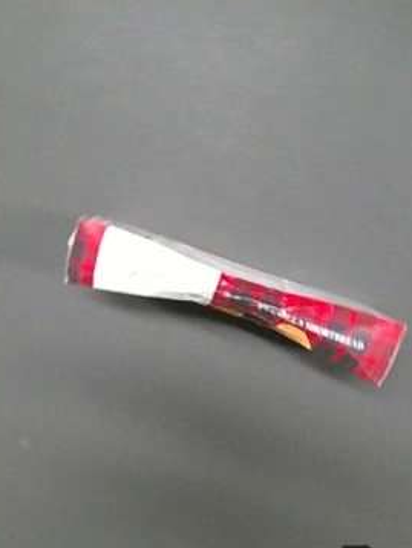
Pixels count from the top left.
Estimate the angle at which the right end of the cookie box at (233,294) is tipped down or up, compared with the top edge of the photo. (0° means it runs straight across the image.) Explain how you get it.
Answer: Ends: right (399,349); left (68,239)
Result: down by 18 deg
